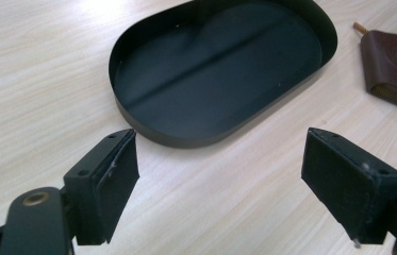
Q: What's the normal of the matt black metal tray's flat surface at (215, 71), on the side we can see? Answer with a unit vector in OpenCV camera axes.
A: x=0.17, y=-0.40, z=-0.90
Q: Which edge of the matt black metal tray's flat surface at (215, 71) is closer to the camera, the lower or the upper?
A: The lower edge.
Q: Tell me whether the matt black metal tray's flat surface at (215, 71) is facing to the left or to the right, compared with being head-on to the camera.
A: To the right.
